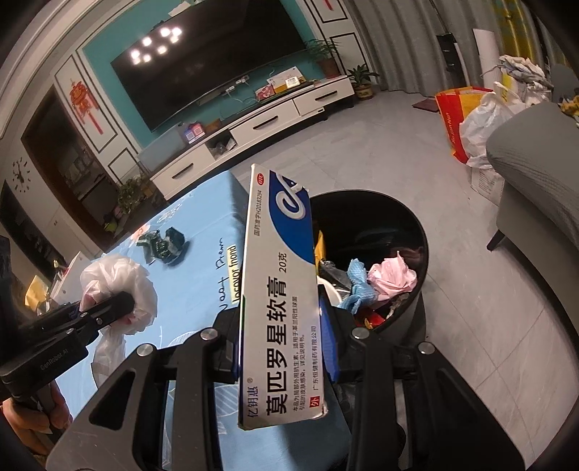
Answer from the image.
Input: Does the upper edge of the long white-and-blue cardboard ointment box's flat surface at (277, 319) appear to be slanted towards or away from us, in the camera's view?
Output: away from us
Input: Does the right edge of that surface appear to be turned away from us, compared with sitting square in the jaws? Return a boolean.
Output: true
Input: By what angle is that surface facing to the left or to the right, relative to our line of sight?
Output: to the right by 34°
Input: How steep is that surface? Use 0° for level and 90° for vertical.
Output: 61°
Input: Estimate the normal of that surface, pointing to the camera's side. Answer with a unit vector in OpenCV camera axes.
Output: x=0.59, y=-0.42, z=-0.69
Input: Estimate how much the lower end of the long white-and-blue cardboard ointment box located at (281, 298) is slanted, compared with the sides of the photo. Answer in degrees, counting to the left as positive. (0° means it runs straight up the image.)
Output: -2
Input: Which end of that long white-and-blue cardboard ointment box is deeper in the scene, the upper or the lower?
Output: the upper end
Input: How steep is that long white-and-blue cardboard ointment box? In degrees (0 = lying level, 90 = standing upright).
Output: 16°
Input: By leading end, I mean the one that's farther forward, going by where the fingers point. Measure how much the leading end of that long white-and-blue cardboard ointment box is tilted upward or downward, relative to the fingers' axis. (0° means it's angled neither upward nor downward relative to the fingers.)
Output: upward by 45°
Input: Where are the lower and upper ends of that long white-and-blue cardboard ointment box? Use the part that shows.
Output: (287, 430) and (276, 163)
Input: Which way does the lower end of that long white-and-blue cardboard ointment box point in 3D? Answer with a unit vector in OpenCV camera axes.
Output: x=0.05, y=0.87, z=-0.50
